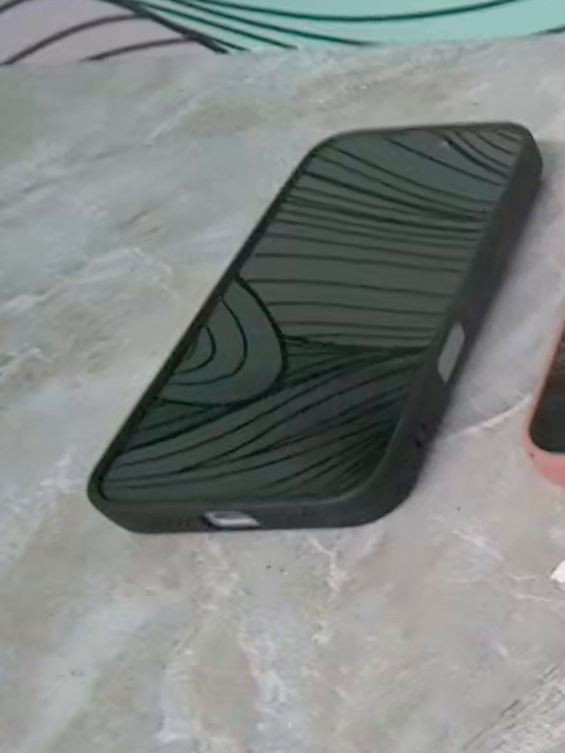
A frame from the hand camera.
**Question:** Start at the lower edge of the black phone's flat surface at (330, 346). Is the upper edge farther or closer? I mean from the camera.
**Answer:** farther

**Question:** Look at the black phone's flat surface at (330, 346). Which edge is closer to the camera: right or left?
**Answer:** right

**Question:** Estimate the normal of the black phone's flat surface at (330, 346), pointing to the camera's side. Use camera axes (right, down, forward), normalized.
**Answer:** x=-0.49, y=-0.69, z=-0.53

